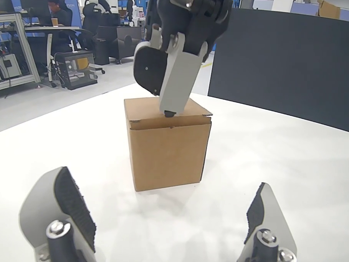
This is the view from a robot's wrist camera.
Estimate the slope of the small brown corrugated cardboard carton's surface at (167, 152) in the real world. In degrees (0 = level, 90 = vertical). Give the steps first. Normal (right, down, forward): (0.26, 0.44, -0.86)
Up: (0.05, -0.89, -0.46)
Result: 89°
